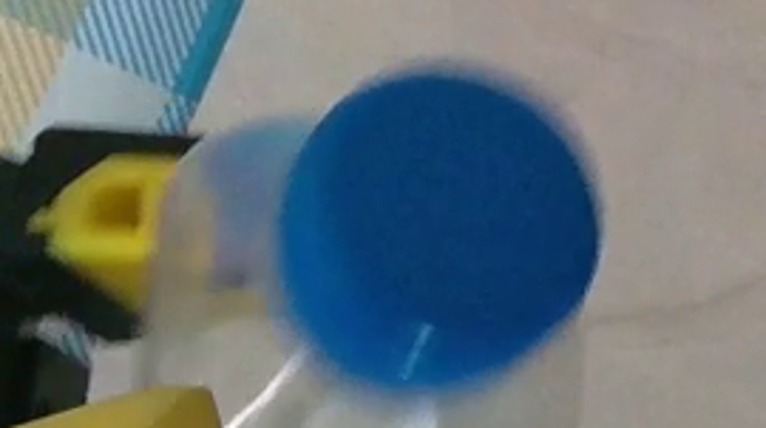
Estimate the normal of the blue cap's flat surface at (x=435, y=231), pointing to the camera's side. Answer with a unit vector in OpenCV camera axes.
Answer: [0.08, -0.32, -0.94]
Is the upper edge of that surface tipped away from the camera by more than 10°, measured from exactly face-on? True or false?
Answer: true
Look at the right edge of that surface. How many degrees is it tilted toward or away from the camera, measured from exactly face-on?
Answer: away from the camera by 7°
